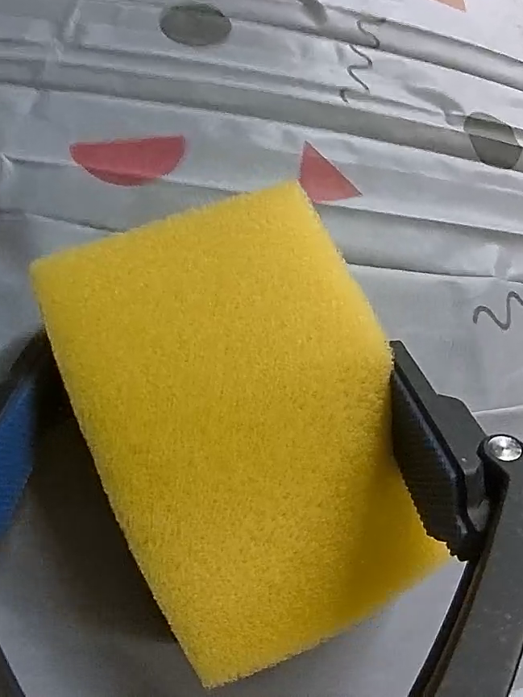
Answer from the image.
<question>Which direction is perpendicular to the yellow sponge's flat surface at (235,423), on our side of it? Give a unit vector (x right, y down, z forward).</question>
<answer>(0.17, -0.22, -0.96)</answer>
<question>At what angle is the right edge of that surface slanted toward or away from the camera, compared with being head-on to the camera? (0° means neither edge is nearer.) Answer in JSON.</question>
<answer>{"direction": "away", "degrees": 7}</answer>
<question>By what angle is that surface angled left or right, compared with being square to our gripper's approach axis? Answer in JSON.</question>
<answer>{"direction": "right", "degrees": 7}</answer>
